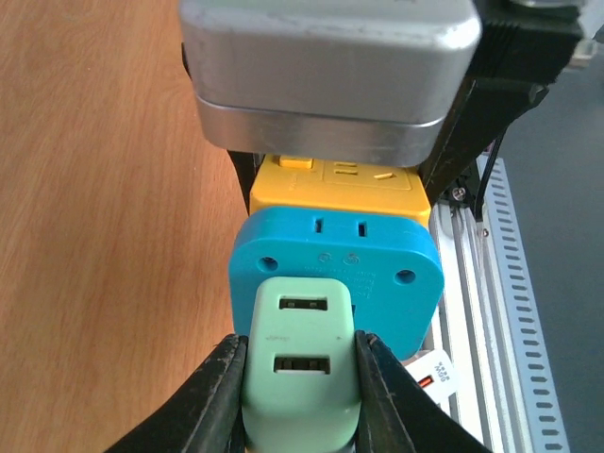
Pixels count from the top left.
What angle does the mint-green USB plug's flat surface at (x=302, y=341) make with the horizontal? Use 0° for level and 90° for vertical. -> 31°
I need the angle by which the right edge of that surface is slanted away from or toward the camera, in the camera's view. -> 2° away from the camera
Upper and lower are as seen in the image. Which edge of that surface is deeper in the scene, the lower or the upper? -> the upper edge
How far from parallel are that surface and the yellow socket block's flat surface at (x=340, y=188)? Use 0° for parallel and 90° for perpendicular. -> 1°
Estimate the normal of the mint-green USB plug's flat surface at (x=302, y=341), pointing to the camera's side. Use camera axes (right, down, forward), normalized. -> [0.03, -0.77, -0.64]
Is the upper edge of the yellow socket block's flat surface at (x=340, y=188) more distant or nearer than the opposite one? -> more distant
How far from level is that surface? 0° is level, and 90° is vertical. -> 31°
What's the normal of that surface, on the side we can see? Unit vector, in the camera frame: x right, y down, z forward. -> [0.05, -0.77, -0.64]
